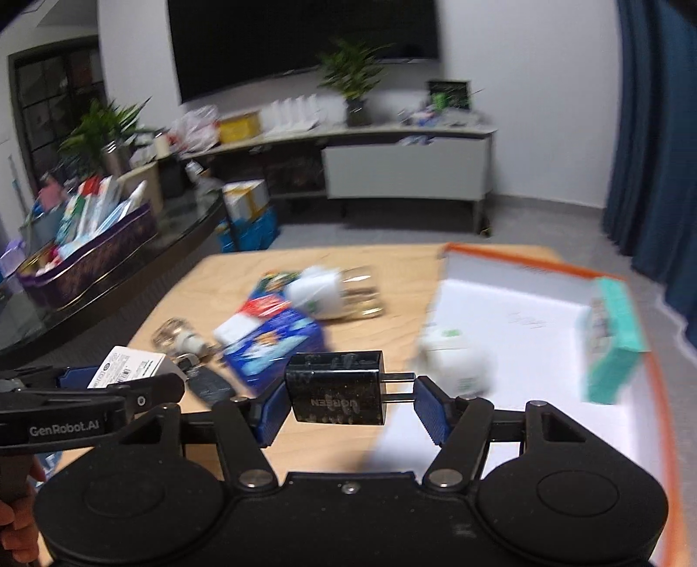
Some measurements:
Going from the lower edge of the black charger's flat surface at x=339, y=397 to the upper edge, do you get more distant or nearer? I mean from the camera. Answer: nearer
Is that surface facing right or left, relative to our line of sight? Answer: left
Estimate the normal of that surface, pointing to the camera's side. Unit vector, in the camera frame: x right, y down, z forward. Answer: (-0.14, 0.31, -0.94)
